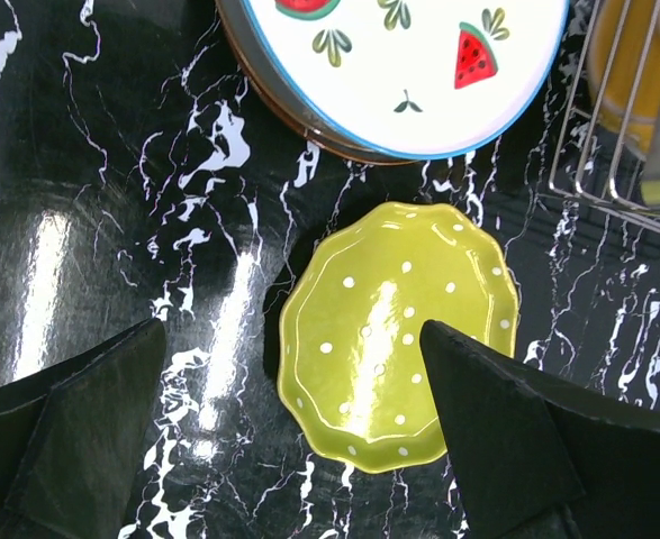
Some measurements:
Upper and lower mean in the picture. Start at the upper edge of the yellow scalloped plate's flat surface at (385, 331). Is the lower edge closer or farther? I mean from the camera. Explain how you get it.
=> Normal (right, down, forward): x=0.40, y=0.13, z=-0.91
Result: farther
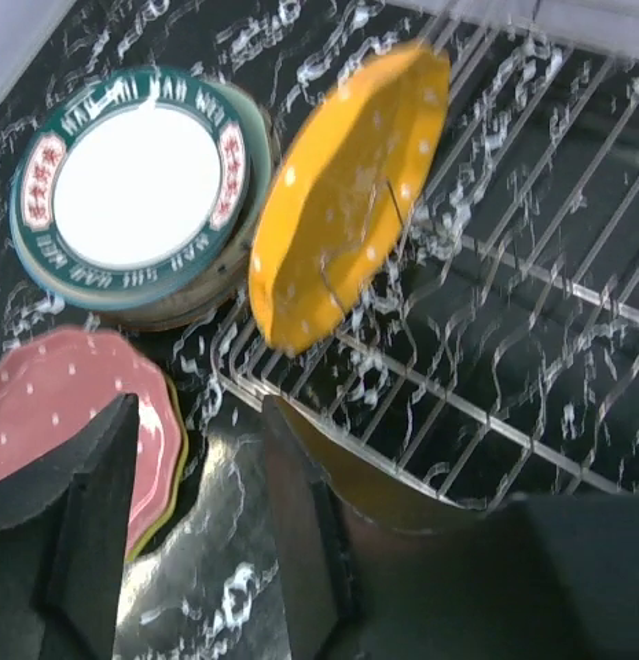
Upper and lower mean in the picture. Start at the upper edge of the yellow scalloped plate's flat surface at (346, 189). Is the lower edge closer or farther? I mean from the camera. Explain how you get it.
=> Normal (right, down, forward): x=0.84, y=0.51, z=-0.18
Result: farther
